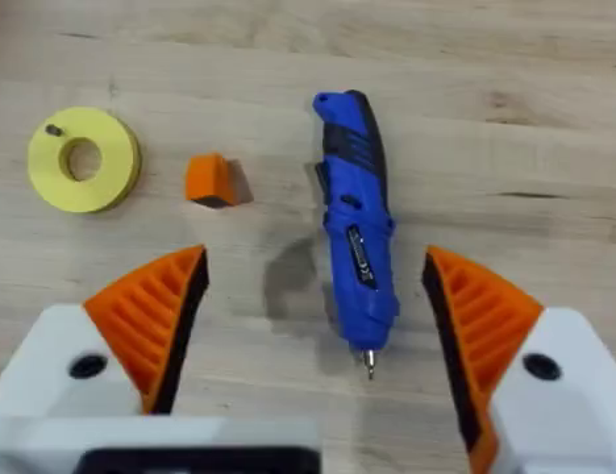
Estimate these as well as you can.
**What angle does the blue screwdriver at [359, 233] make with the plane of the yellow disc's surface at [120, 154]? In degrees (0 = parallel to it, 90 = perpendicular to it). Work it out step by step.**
Ends: upper [345, 89]; lower [373, 378]
Axis, lower to upper (right, down, forward): (-0.09, -1.00, 0.05)
Other normal: (-0.02, -0.01, -1.00)
Result: 2°

